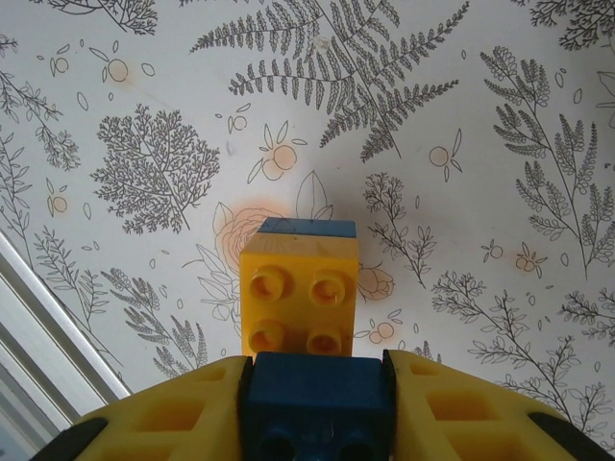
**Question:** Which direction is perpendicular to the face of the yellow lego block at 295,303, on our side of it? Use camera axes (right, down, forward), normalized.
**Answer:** [-0.07, 0.20, -0.98]

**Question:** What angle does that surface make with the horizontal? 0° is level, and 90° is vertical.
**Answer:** 5°.

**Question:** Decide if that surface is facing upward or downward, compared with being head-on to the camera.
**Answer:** Down.

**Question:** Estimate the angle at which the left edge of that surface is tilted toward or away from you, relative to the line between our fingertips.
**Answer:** 4° away.

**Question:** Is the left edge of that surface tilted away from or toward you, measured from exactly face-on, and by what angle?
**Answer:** 7° away.

